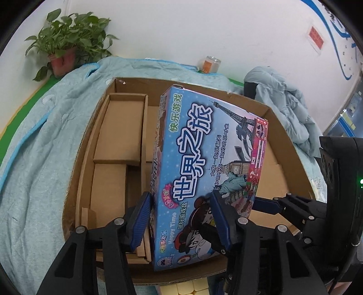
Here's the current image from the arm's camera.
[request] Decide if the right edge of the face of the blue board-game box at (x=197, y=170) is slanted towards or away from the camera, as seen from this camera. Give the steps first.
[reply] Normal (right, down, forward): (0.37, 0.11, -0.92)
Result: Away from the camera.
